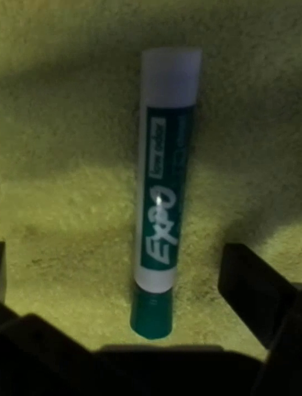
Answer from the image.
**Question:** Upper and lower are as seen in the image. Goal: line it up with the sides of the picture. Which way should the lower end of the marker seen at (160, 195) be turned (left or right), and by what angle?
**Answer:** Turn it 4 degrees right

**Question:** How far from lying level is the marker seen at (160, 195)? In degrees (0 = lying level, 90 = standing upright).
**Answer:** 2 degrees

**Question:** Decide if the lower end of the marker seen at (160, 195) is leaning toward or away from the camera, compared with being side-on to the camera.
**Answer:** Away

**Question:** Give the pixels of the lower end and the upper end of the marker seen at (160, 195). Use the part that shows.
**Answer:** (150, 339) and (170, 47)

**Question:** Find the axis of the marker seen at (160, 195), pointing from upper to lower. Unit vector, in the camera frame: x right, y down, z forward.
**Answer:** [-0.05, 0.91, 0.42]

